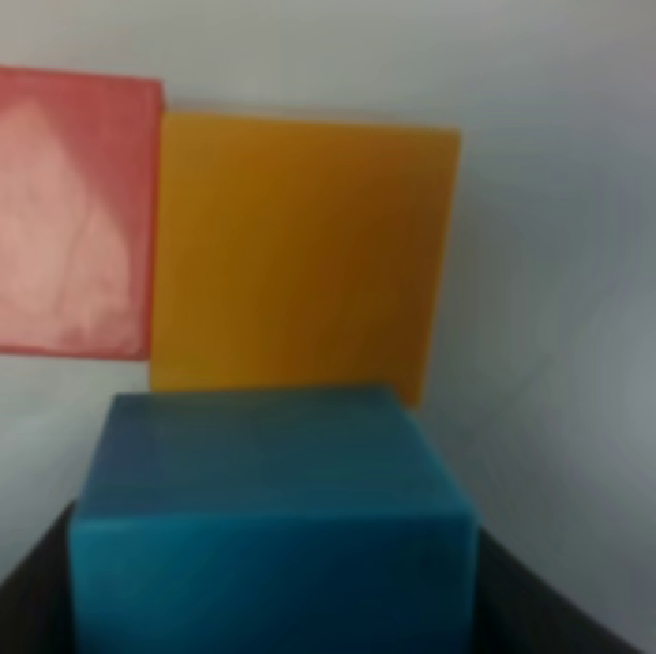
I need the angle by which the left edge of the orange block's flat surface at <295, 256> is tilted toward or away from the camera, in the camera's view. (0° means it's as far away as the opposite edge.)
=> toward by 8 degrees
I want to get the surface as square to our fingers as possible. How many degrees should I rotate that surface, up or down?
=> turn it down by 15 degrees
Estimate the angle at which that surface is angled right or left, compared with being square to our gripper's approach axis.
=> right by 2 degrees
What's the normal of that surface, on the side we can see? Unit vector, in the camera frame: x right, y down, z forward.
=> x=0.18, y=0.12, z=-0.98
